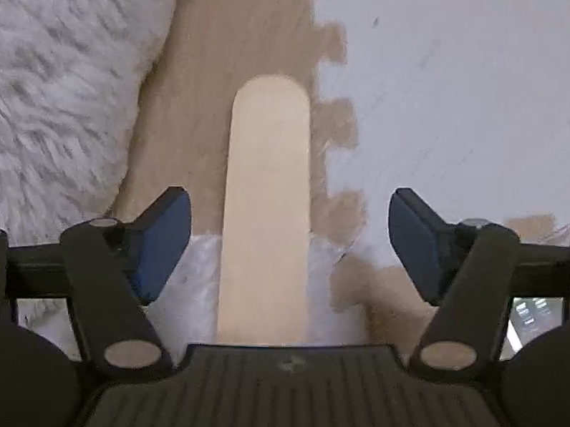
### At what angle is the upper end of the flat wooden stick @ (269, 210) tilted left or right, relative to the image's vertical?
2° right

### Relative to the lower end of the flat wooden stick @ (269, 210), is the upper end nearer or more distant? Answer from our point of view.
more distant

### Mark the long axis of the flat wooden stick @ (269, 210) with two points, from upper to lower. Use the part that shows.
(274, 74) and (265, 345)

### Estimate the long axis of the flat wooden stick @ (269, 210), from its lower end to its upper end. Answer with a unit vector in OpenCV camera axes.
[0.02, -0.95, 0.33]

